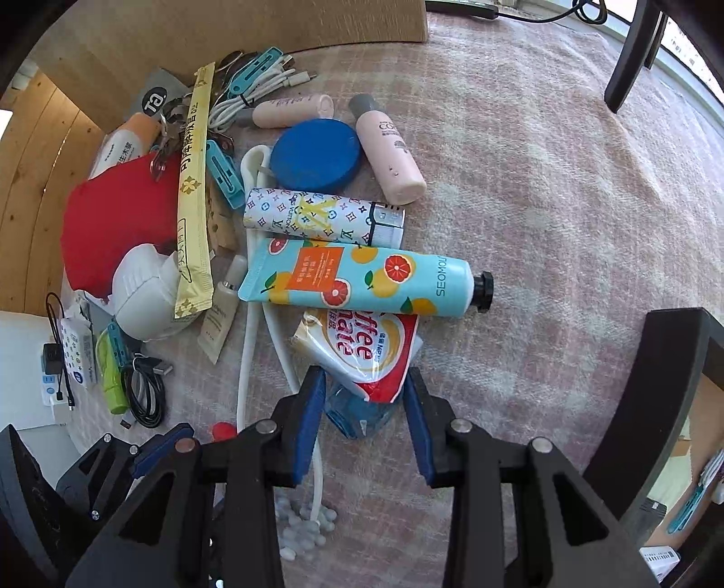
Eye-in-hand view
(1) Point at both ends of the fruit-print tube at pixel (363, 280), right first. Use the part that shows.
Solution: (487, 295) and (239, 268)
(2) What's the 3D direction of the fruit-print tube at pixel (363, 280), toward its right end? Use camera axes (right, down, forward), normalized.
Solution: x=0.95, y=0.12, z=-0.27
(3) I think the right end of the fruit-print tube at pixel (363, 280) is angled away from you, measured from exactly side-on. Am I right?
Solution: no
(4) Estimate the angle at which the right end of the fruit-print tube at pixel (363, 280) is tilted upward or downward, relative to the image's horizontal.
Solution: 6 deg down
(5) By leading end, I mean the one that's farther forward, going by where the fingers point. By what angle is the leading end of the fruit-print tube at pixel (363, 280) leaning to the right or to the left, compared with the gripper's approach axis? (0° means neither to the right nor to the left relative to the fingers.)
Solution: 73 deg left
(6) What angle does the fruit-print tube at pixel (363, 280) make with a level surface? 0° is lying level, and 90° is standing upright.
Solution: 1 deg
